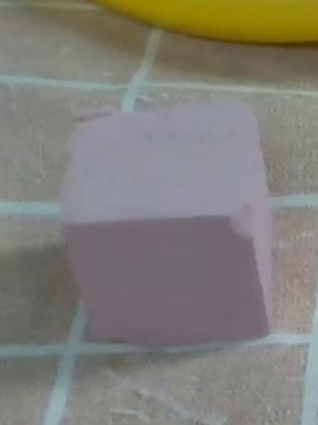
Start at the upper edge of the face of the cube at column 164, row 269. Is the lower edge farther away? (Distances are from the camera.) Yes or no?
yes
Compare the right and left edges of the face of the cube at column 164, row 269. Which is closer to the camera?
right
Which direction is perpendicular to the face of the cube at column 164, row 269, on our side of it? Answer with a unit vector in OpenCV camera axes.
x=-0.11, y=0.66, z=-0.74
